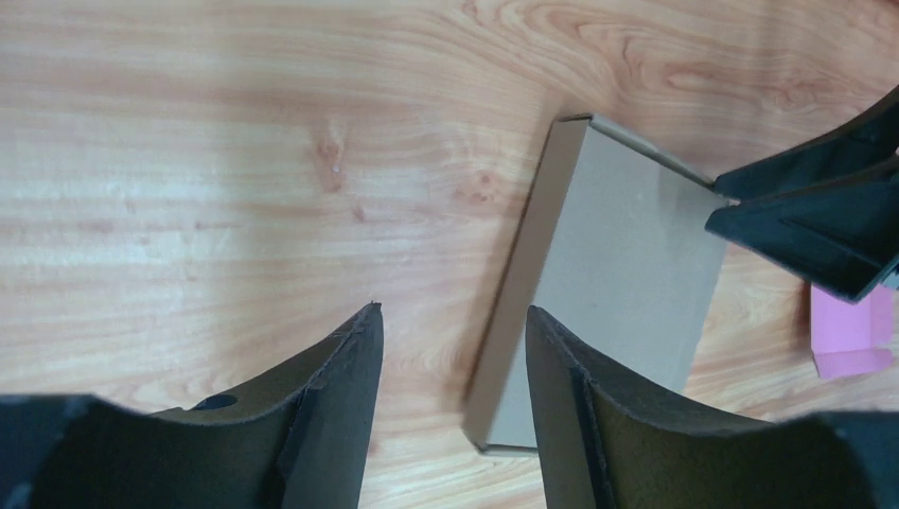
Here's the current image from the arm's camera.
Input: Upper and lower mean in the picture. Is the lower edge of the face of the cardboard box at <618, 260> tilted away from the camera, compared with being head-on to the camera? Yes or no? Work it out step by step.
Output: Normal (right, down, forward): x=0.41, y=0.15, z=-0.90
Result: yes
